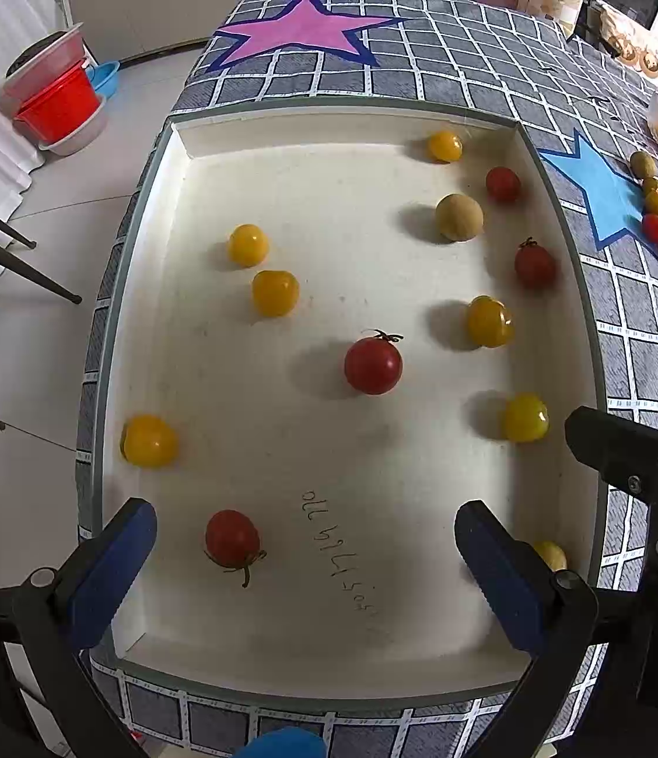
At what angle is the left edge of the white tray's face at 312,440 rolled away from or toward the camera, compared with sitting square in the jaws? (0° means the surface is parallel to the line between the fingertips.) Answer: Away from the camera by 7°
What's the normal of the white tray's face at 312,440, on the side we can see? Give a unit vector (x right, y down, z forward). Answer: x=-0.03, y=-0.22, z=-0.98
